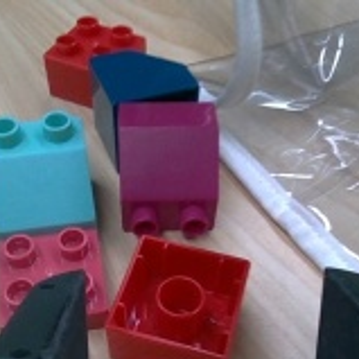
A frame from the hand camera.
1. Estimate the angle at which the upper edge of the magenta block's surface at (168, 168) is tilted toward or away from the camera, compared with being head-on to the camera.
Toward by 1 degree
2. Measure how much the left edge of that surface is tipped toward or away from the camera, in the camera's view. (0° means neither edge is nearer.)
Toward by 2 degrees
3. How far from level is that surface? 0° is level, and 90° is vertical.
48 degrees
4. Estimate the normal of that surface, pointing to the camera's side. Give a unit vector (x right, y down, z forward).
[0.06, 0.04, -1.00]
